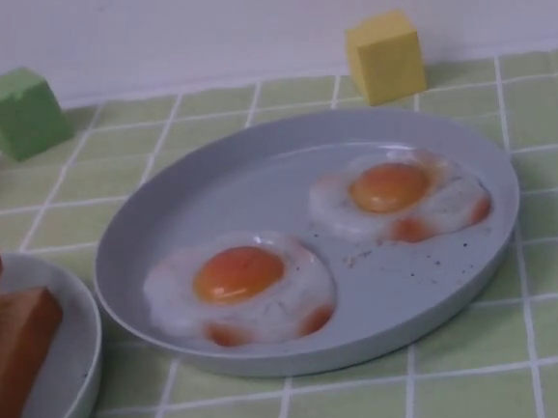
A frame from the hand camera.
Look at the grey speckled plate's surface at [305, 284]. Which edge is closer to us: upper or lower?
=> lower
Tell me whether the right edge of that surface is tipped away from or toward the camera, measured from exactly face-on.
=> toward
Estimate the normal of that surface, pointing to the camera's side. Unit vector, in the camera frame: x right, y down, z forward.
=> [-0.20, -0.80, -0.56]
